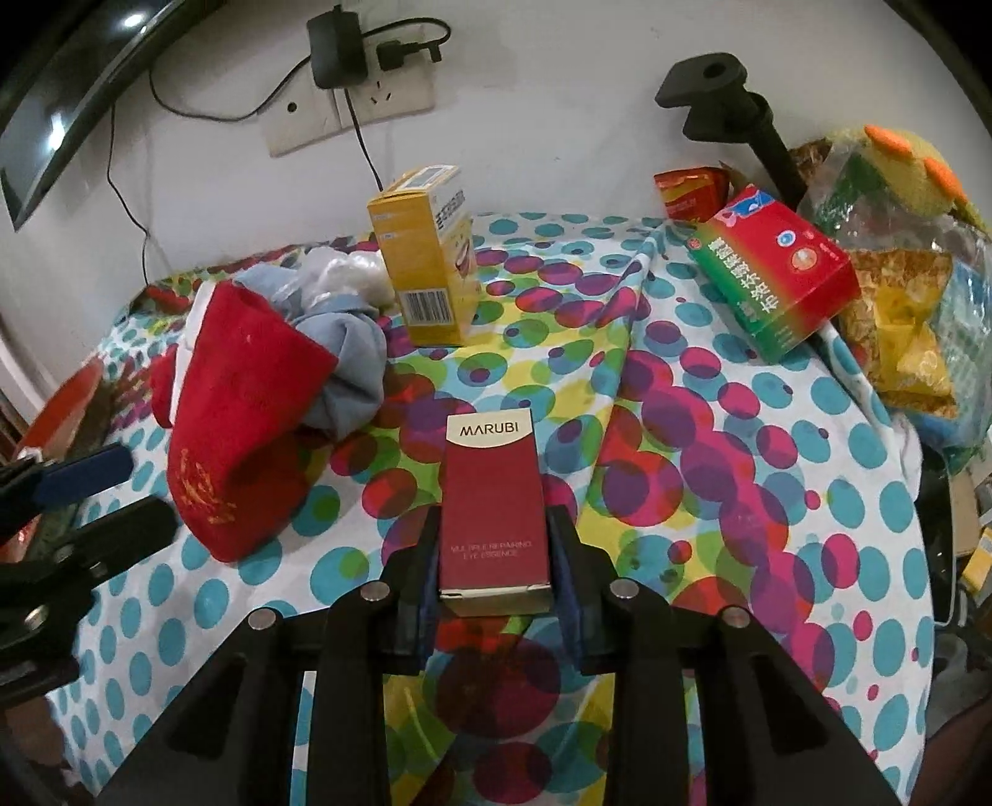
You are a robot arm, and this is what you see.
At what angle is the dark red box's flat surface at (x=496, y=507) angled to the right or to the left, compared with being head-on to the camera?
7 deg left
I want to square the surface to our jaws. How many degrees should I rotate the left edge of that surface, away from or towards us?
turn it 6 deg towards us
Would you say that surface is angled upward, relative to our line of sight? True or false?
true
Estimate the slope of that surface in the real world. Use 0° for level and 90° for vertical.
2 deg
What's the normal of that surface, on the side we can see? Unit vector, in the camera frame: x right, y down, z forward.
[-0.10, -0.69, -0.72]
